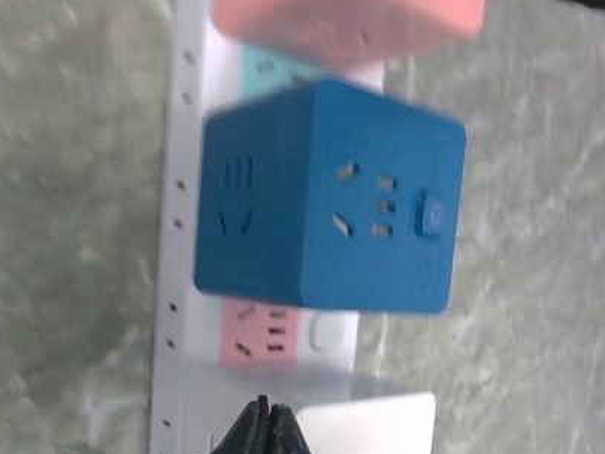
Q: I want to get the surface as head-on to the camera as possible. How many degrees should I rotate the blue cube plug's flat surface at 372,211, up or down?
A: Turn it down by 2°
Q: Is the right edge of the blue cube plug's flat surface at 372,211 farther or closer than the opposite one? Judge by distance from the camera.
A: Farther
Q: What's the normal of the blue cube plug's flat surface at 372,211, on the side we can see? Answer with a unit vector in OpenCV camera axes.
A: (0.59, -0.01, -0.81)
